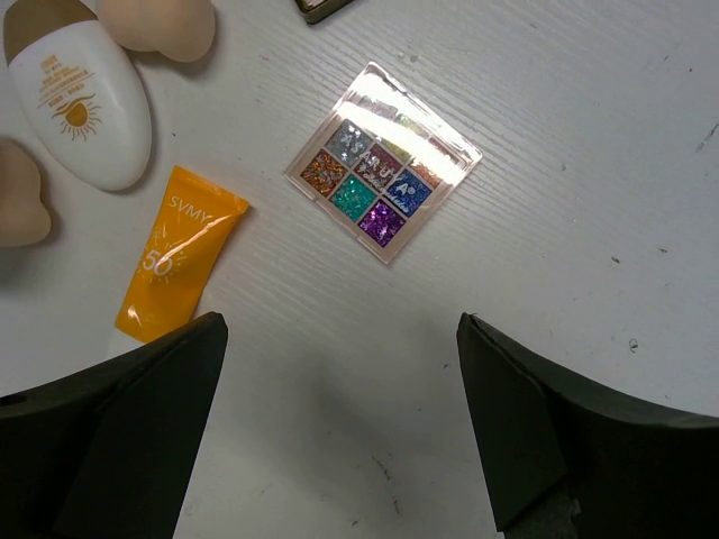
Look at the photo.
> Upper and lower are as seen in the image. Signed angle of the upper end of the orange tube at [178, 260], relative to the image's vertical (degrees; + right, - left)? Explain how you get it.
Ends: upper [213, 182]; lower [142, 342]
Result: 24
